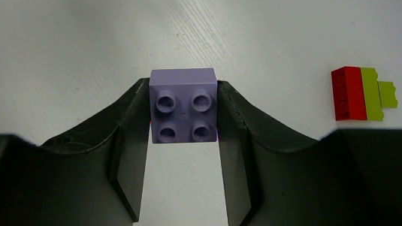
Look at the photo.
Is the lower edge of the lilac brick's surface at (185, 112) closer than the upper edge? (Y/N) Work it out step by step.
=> Normal (right, down, forward): (0.09, 0.41, -0.91)
Result: N
